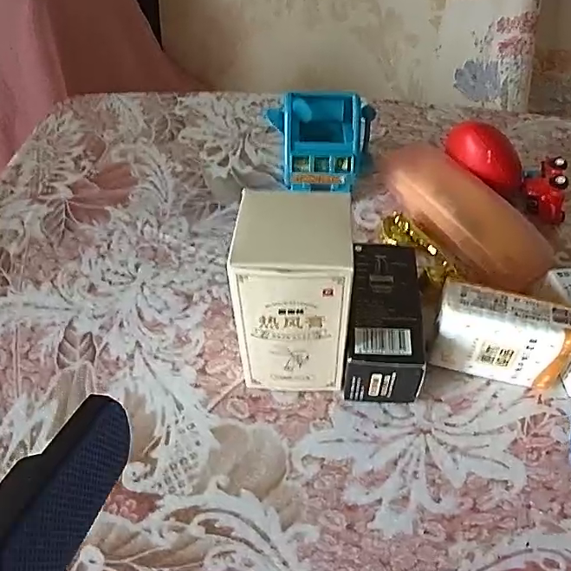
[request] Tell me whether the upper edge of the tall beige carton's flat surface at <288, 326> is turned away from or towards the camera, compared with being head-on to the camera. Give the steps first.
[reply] Normal (right, down, forward): [-0.04, 0.74, -0.67]
Result: Towards the camera.
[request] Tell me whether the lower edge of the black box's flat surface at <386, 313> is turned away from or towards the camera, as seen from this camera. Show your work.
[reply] Normal (right, down, forward): [-0.02, -0.67, -0.74]
Result: Towards the camera.
